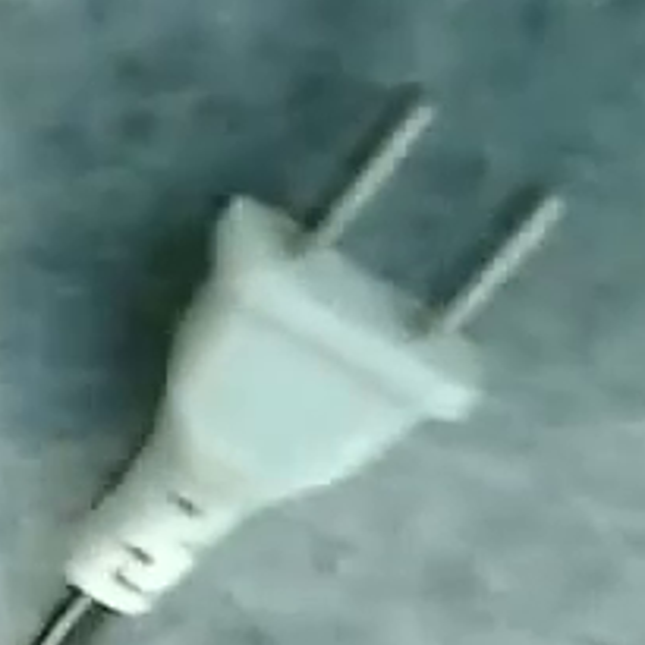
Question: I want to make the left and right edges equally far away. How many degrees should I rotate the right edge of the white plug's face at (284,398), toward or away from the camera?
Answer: Turn it toward the camera by 5 degrees

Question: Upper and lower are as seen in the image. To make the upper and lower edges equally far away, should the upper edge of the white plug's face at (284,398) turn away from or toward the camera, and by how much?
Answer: Turn it away from the camera by 27 degrees

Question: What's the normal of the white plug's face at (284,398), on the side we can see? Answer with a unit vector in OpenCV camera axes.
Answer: (0.10, 0.41, -0.91)

